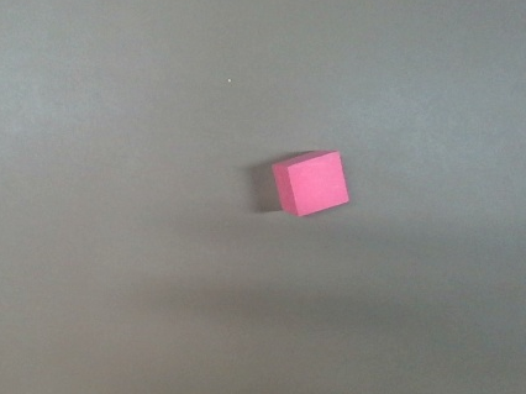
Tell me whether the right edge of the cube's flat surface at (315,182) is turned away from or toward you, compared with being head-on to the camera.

away

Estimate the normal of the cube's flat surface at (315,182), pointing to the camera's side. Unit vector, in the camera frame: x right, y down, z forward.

(0.24, 0.08, -0.97)

